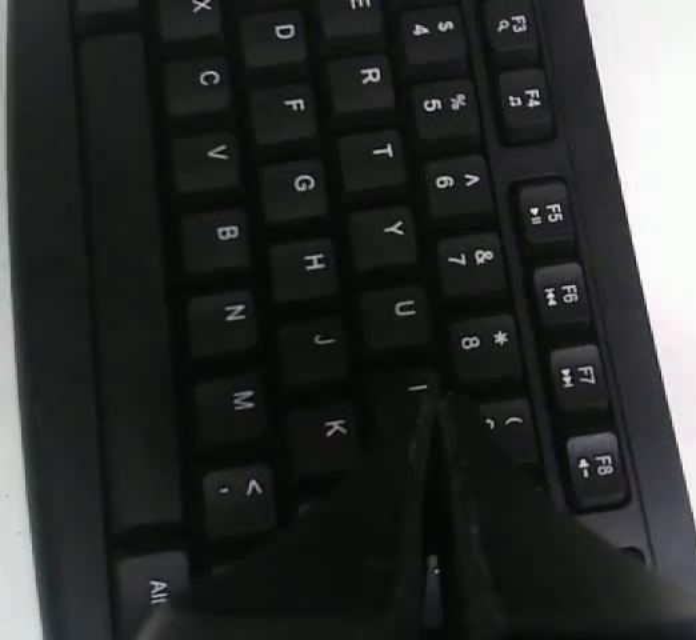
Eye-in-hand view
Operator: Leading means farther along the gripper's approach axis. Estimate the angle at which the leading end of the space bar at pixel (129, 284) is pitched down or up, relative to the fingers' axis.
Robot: 60 degrees up
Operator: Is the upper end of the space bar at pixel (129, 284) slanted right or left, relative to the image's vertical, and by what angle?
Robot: 4 degrees left
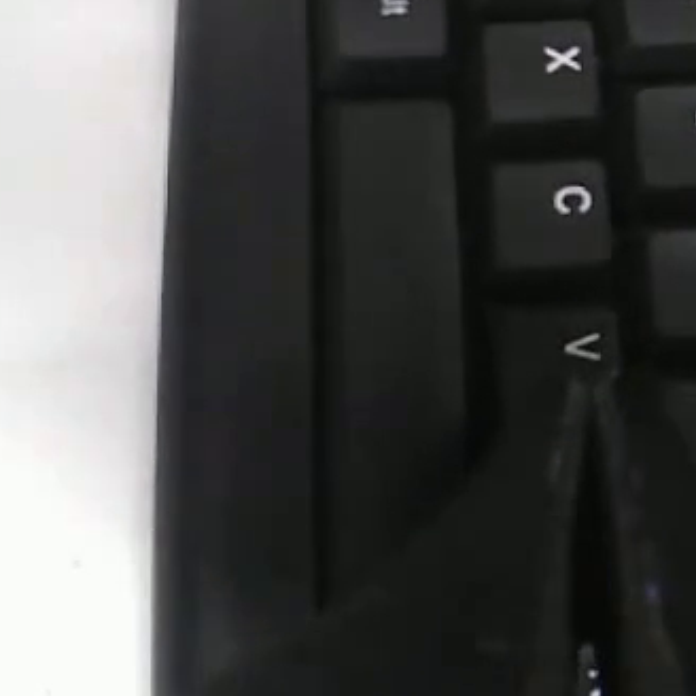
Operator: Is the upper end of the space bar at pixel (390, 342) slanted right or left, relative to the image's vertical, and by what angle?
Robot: 2 degrees right
